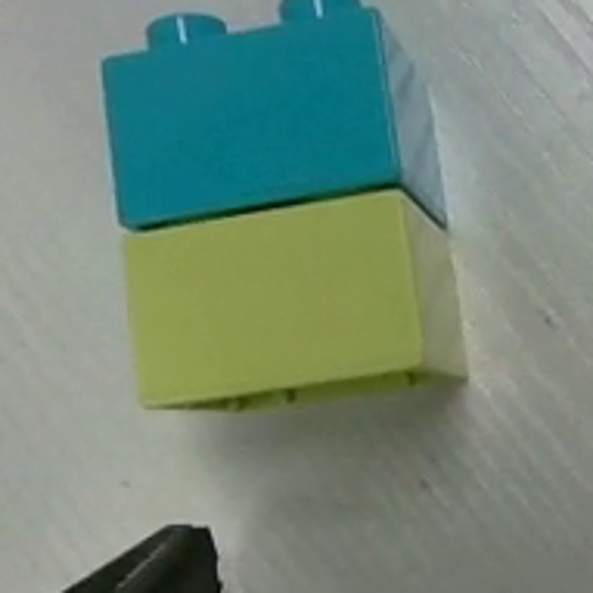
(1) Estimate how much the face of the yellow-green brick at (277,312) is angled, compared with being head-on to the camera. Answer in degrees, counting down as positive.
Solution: -4
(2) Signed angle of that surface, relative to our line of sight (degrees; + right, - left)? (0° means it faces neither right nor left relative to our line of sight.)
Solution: -15
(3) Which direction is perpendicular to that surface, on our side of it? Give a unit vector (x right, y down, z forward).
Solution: (-0.25, -0.08, -0.96)
